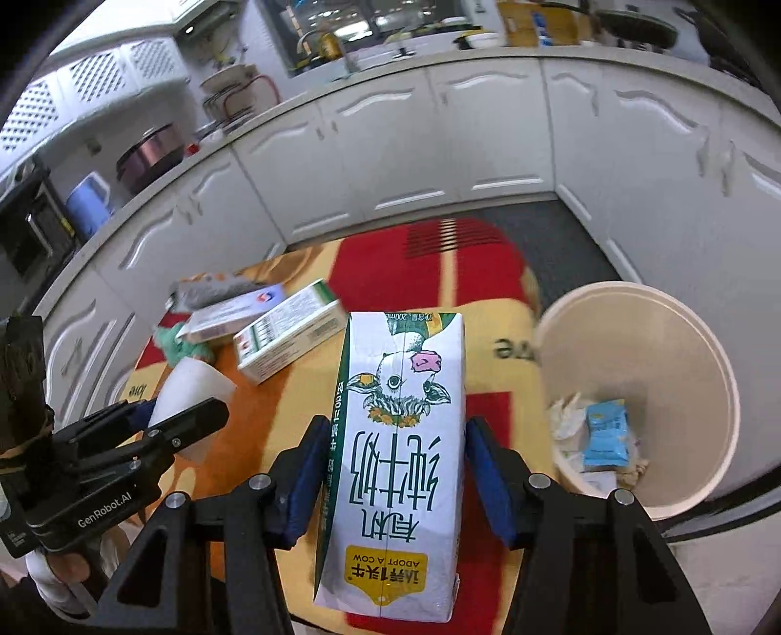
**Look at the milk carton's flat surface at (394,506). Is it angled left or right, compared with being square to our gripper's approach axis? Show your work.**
Normal (right, down, forward): [-0.15, -0.48, -0.86]
Fingers: [0.01, -0.16, 0.99]
Result: left

